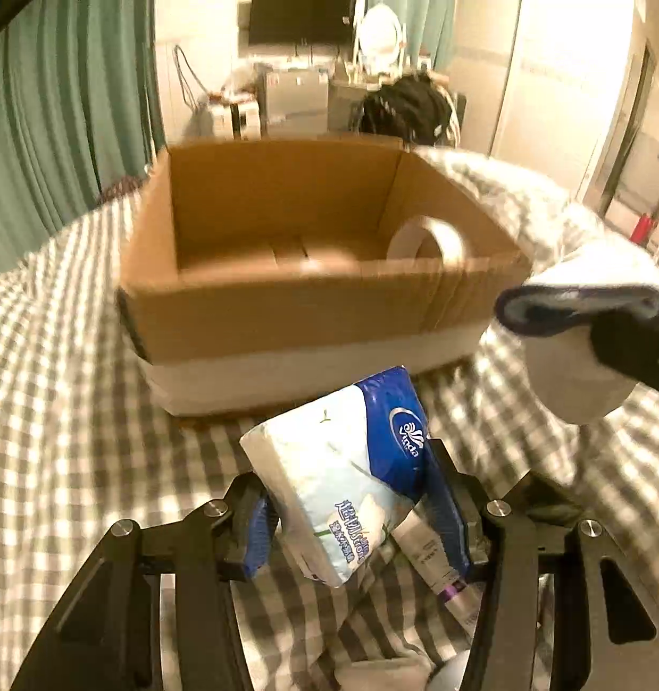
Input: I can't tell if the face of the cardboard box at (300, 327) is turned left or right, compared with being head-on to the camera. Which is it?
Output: Right.
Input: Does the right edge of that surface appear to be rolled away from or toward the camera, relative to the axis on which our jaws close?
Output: Away.
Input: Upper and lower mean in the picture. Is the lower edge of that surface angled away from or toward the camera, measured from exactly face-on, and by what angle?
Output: Away by 48°.
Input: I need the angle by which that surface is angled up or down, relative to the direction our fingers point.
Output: Down by 41°.
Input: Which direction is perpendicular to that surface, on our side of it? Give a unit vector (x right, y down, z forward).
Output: [0.29, 0.76, -0.59]
